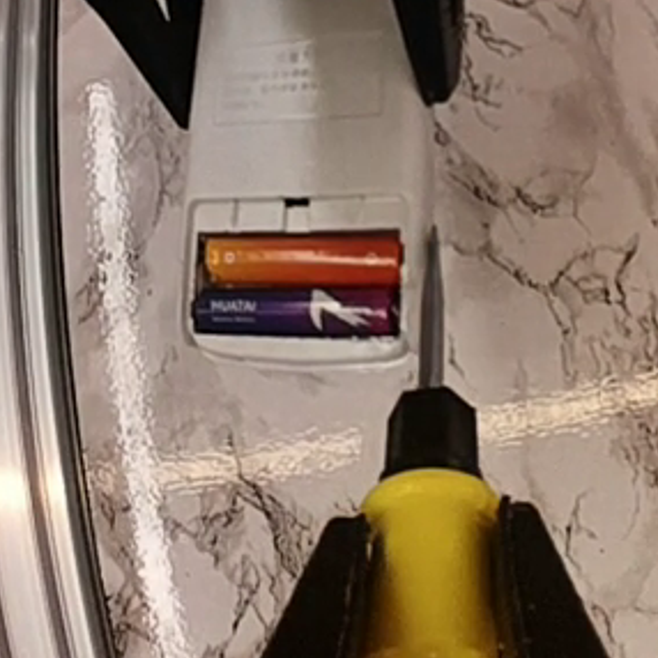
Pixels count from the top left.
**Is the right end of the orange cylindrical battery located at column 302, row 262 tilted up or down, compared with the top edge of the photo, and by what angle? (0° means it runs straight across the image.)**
1 degree down

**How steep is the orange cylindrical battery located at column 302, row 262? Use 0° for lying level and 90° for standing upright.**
13 degrees

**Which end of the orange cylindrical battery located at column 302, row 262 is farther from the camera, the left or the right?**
left

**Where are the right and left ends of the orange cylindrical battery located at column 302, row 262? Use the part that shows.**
column 401, row 263 and column 203, row 259

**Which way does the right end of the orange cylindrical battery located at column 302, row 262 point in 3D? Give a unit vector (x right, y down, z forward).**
x=0.96, y=0.04, z=-0.29

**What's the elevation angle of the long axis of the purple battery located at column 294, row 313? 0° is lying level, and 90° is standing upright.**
12 degrees

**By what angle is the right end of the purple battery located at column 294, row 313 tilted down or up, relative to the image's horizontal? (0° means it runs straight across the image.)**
0 degrees

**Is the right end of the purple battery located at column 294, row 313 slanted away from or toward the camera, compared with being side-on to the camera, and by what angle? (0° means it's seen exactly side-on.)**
19 degrees toward

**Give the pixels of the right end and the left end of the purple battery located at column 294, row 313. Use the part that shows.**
column 397, row 312 and column 192, row 313

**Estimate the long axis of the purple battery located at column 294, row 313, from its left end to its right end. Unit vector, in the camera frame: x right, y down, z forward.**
x=0.96, y=-0.01, z=-0.27

